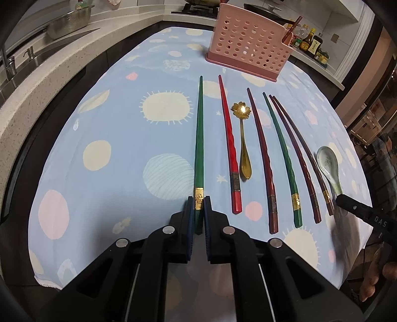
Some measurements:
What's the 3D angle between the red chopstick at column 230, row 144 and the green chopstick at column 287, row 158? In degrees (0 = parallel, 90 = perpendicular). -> 3°
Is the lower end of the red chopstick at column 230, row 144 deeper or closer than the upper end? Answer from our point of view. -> closer
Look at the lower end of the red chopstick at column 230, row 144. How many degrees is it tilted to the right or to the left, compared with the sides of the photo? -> 7° right
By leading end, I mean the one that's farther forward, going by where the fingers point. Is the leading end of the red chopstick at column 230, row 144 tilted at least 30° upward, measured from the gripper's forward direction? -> yes
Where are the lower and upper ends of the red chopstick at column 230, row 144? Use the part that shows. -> column 237, row 214 and column 219, row 74
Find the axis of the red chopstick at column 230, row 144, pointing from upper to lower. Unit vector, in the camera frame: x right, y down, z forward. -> (-0.02, 0.86, -0.52)
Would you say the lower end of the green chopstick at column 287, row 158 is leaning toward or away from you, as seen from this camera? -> toward
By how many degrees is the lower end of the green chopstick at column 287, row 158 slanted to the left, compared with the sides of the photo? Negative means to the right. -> -15
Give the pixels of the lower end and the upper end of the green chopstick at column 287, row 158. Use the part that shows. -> column 298, row 227 and column 263, row 92
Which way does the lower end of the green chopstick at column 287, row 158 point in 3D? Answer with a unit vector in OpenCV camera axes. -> (-0.07, 0.85, -0.52)
